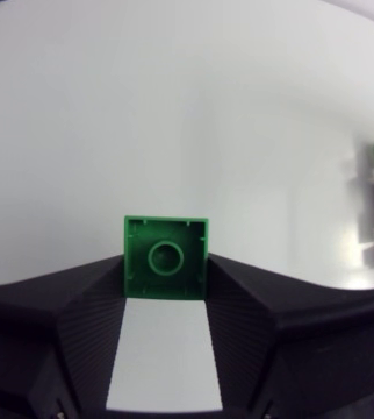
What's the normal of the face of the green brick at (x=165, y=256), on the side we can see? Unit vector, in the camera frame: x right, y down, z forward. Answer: x=0.09, y=-0.04, z=-1.00
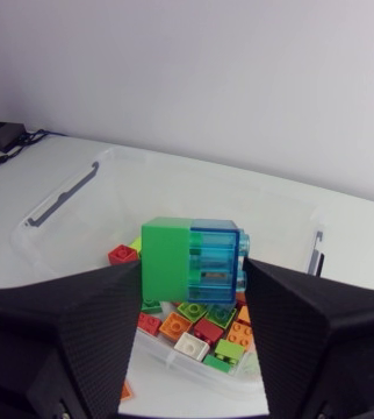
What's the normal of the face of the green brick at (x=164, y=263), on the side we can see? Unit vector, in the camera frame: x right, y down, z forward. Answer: x=-0.09, y=0.04, z=-0.99
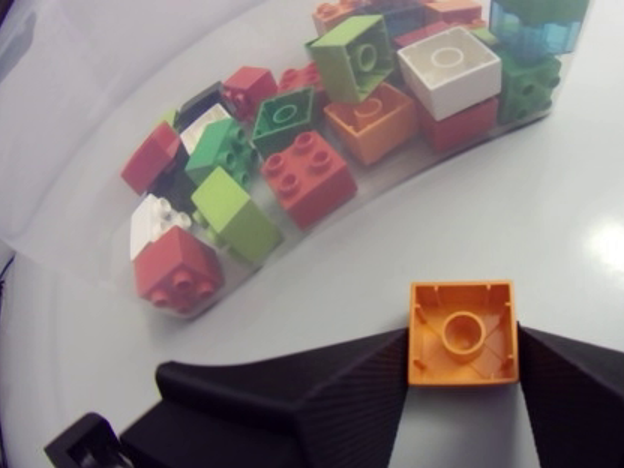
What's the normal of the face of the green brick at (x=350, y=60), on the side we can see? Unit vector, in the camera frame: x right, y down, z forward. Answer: x=0.37, y=0.76, z=-0.53
